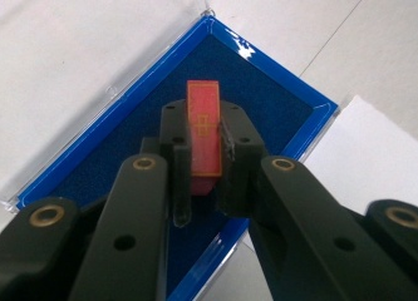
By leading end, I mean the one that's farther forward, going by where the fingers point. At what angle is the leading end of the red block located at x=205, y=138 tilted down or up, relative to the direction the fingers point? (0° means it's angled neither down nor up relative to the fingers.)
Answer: 59 degrees up
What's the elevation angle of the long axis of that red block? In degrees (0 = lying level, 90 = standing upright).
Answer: 2 degrees
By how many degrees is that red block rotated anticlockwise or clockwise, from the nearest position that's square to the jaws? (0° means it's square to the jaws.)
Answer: 0 degrees
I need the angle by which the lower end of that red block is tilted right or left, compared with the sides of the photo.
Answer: 2 degrees right
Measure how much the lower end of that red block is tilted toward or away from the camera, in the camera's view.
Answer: 17 degrees toward the camera
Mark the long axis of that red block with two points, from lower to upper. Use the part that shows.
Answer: x=206, y=195 and x=203, y=80
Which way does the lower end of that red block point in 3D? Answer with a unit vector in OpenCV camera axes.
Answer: (0.03, 0.97, -0.24)
